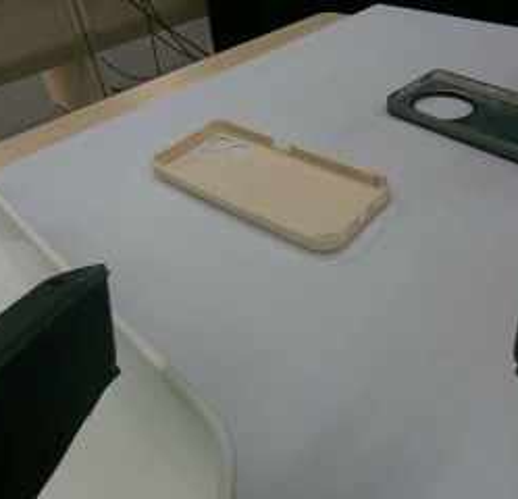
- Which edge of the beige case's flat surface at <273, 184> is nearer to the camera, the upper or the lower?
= lower
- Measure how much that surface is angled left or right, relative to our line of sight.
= 7° left
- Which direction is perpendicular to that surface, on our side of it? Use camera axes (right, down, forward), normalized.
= (-0.09, -0.73, -0.68)
